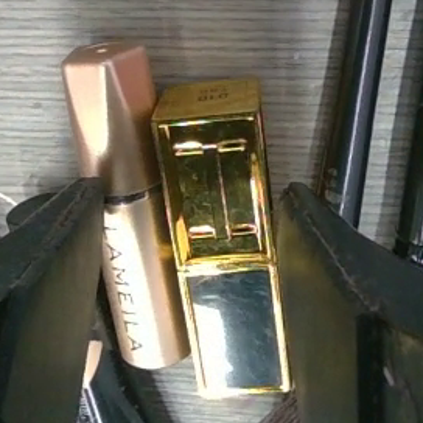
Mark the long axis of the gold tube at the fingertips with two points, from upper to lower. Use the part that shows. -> <209, 82> and <243, 396>
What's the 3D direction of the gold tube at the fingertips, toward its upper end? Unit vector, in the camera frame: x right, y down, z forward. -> (-0.10, -0.92, -0.38)
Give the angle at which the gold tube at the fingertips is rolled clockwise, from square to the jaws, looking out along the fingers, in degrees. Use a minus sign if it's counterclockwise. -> -8
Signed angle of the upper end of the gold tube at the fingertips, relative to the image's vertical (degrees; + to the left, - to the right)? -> 6
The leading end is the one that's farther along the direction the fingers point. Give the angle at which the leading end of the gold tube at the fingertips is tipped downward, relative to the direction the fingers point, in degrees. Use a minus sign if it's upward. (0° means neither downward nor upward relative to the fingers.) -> -54
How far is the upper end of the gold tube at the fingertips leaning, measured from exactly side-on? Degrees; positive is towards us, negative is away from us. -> 25
